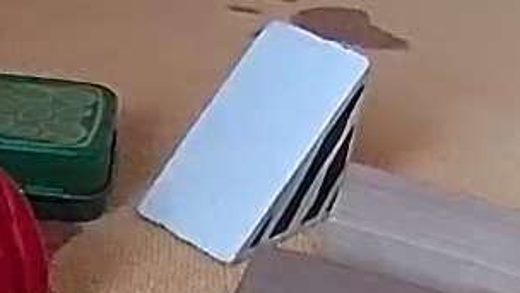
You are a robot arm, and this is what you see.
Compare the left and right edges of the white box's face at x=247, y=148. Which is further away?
the left edge
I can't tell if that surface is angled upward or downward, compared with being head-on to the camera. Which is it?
upward
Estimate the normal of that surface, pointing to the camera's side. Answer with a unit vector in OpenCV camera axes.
x=-0.29, y=-0.45, z=-0.84
